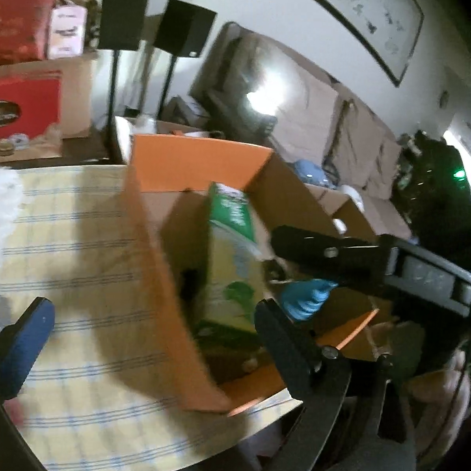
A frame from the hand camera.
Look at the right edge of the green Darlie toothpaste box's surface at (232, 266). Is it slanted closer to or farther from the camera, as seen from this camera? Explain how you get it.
Normal (right, down, forward): (0.45, -0.74, -0.51)
Result: Farther from the camera
